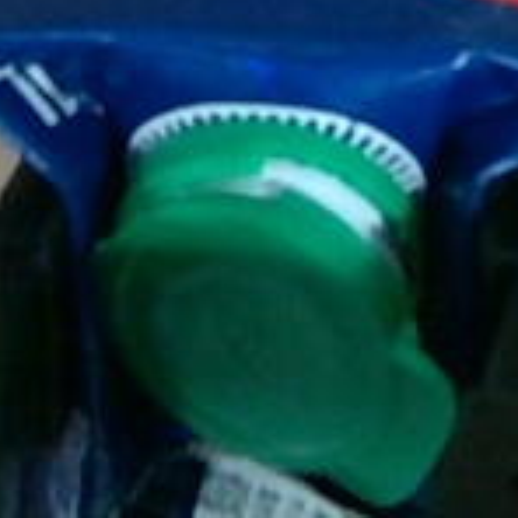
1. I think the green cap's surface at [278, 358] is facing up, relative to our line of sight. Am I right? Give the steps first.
Normal (right, down, forward): [-0.22, 0.66, -0.72]
Result: No.
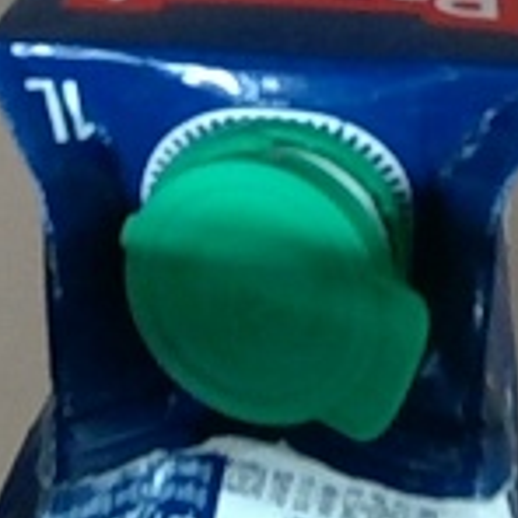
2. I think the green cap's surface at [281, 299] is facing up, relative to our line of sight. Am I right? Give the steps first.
Normal (right, down, forward): [-0.22, 0.46, -0.86]
Result: No.
